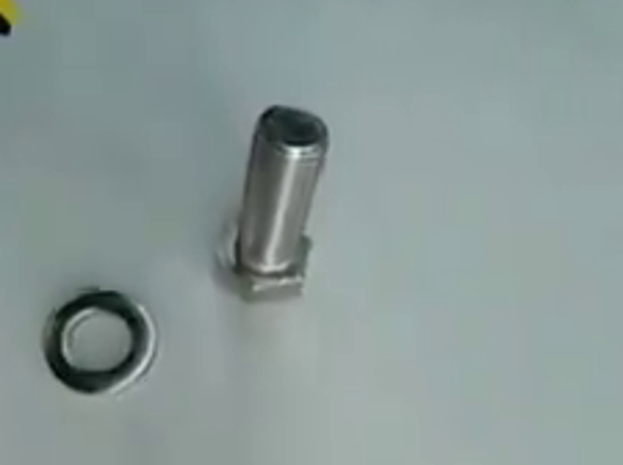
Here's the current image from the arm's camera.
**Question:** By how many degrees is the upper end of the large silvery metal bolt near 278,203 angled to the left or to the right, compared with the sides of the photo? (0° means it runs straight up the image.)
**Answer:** 10 degrees right

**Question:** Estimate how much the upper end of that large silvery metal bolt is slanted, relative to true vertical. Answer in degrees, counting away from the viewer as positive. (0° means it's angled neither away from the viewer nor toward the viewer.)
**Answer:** 2

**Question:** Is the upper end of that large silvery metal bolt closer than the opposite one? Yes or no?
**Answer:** yes

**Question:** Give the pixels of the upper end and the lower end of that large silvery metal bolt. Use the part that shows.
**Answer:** 294,108 and 261,299

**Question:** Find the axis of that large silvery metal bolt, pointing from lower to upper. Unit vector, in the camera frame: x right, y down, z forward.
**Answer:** x=0.17, y=-0.65, z=-0.74

